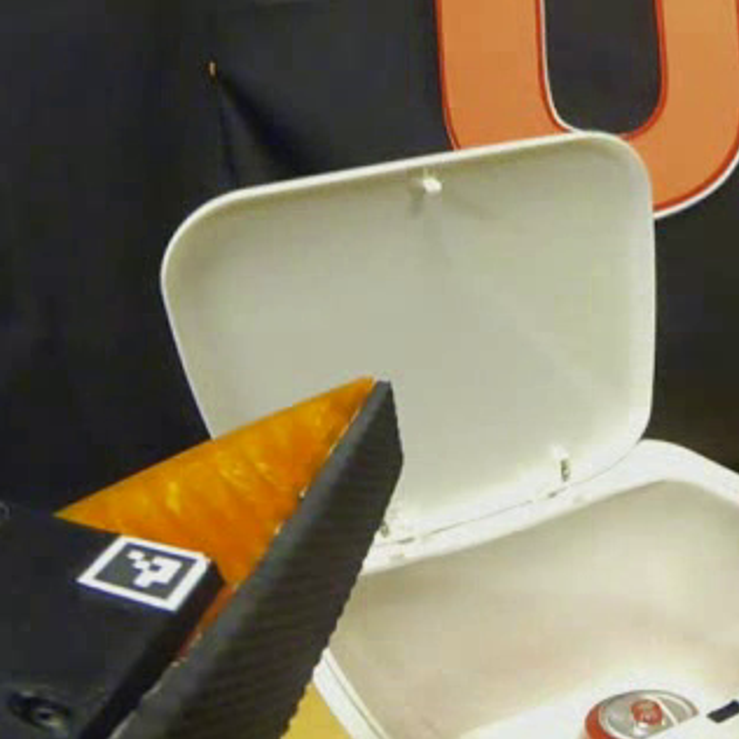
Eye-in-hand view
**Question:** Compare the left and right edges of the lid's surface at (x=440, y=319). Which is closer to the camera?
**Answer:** left

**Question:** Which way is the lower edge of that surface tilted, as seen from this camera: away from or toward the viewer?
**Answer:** away

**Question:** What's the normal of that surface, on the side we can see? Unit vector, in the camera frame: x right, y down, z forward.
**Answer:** [0.33, 0.50, -0.80]

